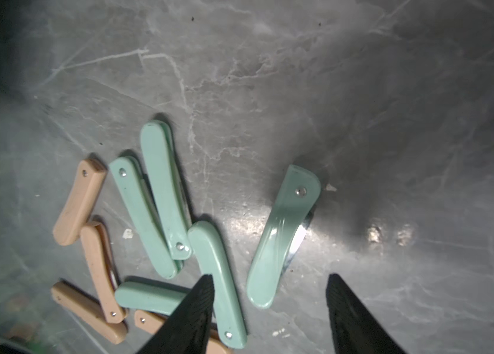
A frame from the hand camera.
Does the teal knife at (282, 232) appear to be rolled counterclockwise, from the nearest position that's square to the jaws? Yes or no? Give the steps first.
Ends: upper (306, 169); lower (253, 305)
Axis, lower to upper (right, down, forward): x=0.31, y=-0.91, z=-0.29
Fingers: x=0.08, y=-0.46, z=0.88
Result: no
